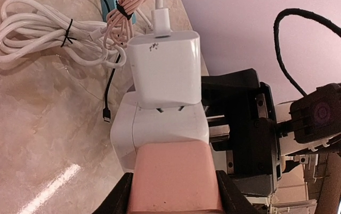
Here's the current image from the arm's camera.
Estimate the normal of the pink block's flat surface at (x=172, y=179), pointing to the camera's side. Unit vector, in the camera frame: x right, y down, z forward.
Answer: [-0.09, -0.82, -0.56]
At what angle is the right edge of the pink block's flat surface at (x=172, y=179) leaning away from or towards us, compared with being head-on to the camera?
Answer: 5° towards
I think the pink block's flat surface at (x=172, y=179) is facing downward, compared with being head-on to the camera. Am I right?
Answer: no
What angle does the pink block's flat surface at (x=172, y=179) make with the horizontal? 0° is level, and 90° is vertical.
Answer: 71°
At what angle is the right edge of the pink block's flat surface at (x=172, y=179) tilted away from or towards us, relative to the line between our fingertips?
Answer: 4° towards
